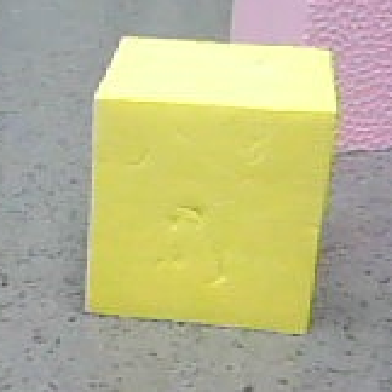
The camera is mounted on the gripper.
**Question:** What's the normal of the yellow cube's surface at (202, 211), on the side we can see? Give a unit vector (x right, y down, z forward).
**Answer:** (-0.06, 0.37, -0.93)

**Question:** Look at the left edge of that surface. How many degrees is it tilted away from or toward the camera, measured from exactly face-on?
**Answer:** 3 degrees away

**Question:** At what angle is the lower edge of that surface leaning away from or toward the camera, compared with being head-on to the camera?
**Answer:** 23 degrees away

